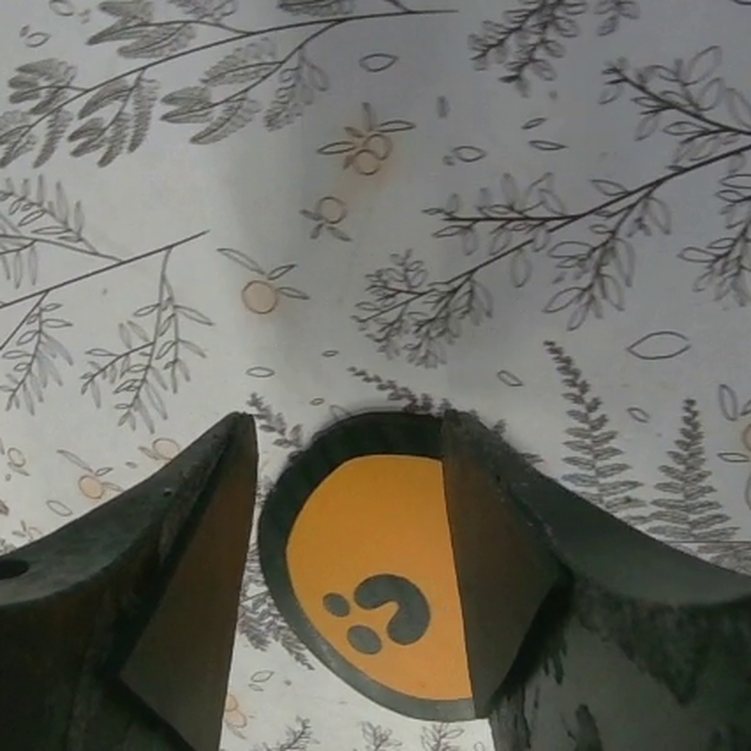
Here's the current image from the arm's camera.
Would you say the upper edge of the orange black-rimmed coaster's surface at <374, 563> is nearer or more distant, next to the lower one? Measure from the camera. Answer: Nearer
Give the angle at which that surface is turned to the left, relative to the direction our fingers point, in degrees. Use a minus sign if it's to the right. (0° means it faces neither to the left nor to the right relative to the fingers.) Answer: 23
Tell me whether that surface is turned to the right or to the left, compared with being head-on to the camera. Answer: Left
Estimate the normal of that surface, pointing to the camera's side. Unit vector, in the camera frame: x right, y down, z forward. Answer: [-0.33, 0.43, -0.84]
